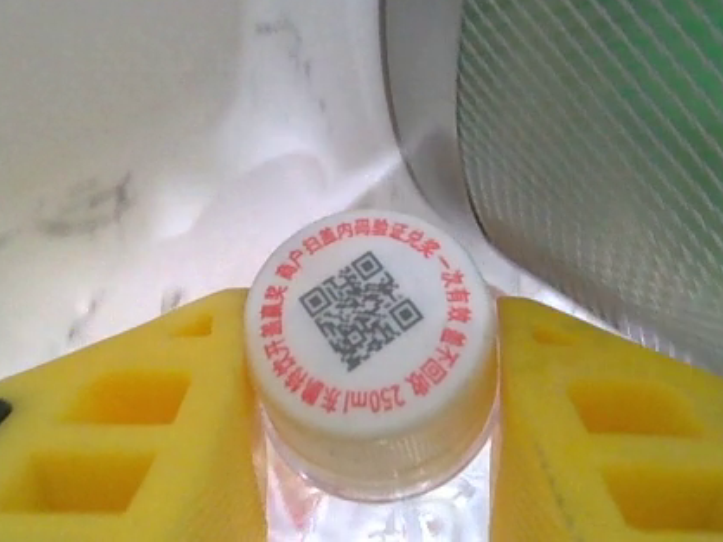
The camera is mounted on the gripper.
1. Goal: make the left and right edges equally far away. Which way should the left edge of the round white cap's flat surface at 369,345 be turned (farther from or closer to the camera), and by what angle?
turn it 2 deg farther from the camera
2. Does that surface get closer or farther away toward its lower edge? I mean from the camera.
closer
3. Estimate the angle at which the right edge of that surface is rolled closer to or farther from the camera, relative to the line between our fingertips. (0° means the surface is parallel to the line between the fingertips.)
2 deg farther
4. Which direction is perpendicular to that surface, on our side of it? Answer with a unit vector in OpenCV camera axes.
[0.02, -0.38, -0.93]
